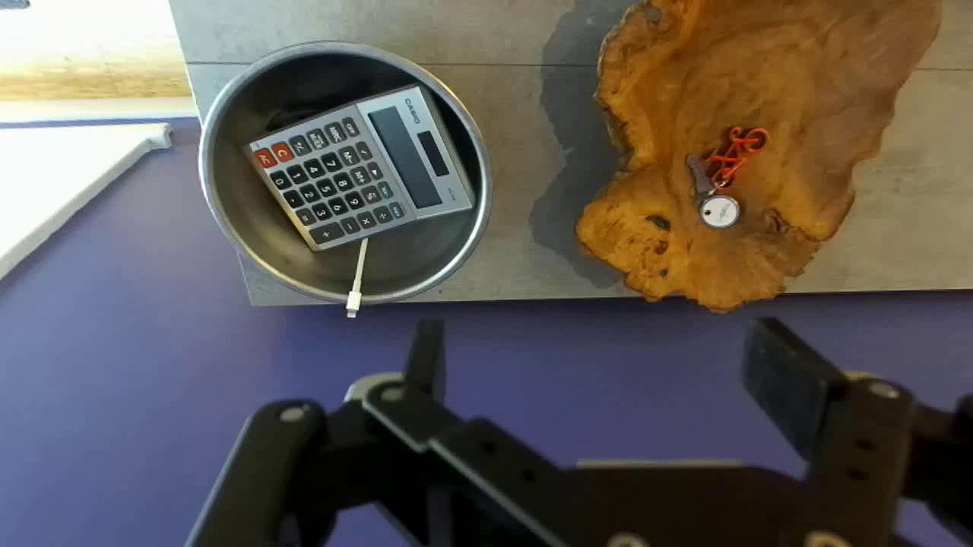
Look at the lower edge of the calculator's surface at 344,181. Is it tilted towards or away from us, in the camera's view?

away

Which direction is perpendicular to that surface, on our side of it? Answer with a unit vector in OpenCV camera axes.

x=-0.02, y=0.61, z=-0.79

